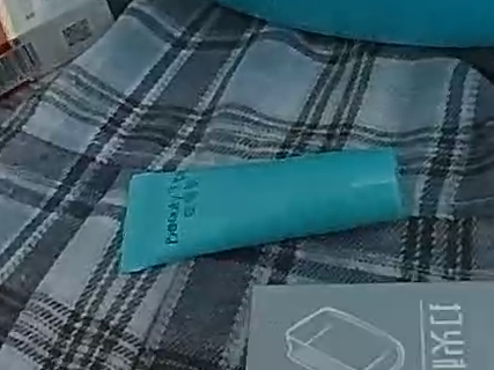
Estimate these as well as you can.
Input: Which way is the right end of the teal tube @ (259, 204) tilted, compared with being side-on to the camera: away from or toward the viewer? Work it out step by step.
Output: Ends: right (407, 183); left (112, 227)
Axis, left to right (right, down, forward): (0.95, -0.15, -0.28)
Result: toward
